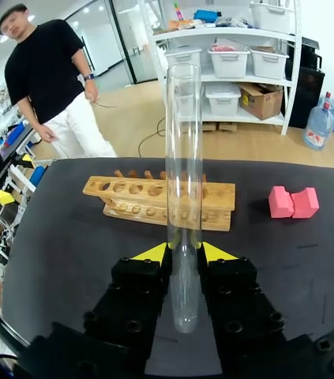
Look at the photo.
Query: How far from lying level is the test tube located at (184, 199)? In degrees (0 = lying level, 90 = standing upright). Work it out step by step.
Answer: Ends: upper (184, 64); lower (187, 332)
Axis, lower to upper (right, down, forward): (-0.01, -1.00, -0.05)
Up: (-0.23, -0.56, -0.80)
Result: 37°.
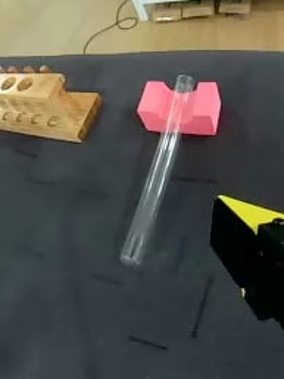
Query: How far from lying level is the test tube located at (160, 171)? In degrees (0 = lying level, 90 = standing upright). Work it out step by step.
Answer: Ends: upper (186, 75); lower (128, 265)
Axis, lower to upper (right, down, forward): (0.30, -0.94, 0.17)
Up: (-0.28, -0.40, -0.87)
Result: 8°.
